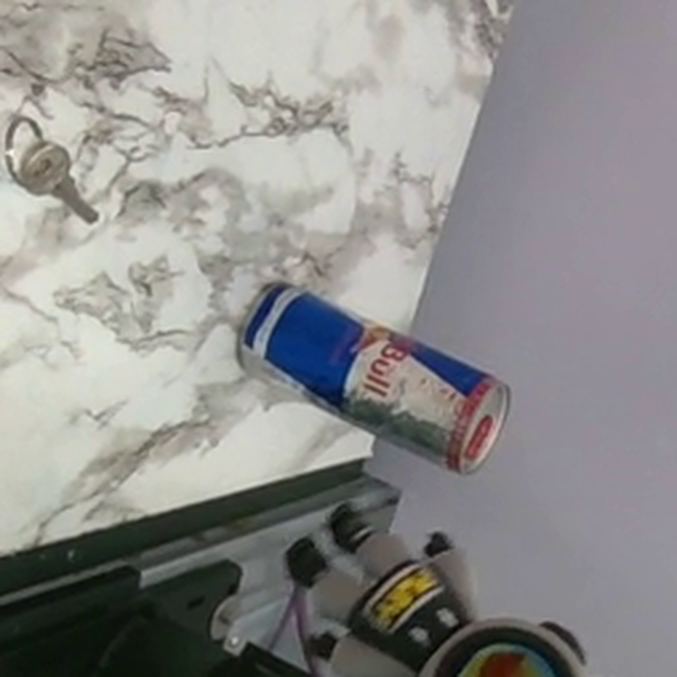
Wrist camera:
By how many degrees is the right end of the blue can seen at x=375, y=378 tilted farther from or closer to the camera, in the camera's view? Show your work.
Ends: right x=495, y=438; left x=249, y=315
Axis, left to right (right, down, forward): (0.82, 0.38, -0.43)
Result: 24° closer to the camera
